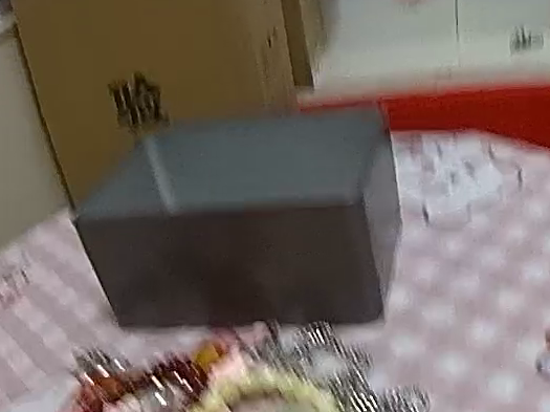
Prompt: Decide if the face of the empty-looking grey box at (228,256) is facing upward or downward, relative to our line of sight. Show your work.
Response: Normal (right, down, forward): [-0.25, 0.52, -0.82]
Result: Downward

